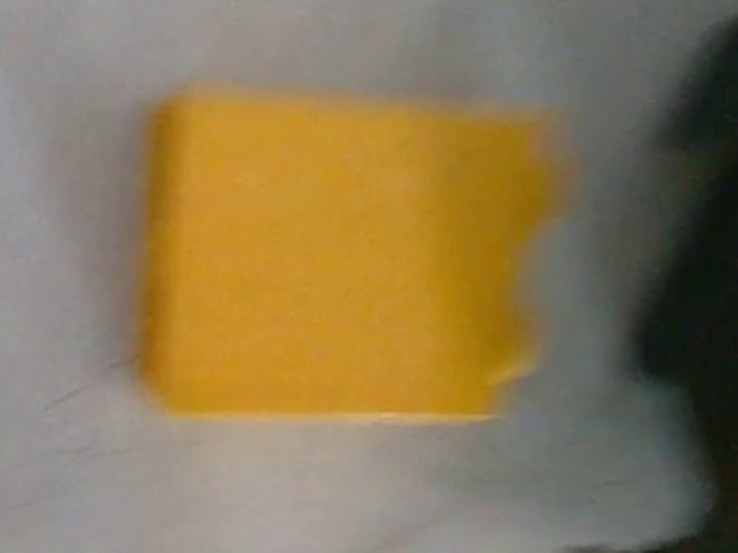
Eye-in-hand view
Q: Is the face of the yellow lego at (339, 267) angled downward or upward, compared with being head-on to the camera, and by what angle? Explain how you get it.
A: Normal (right, down, forward): (0.38, 0.09, -0.92)
Result: 5 deg down
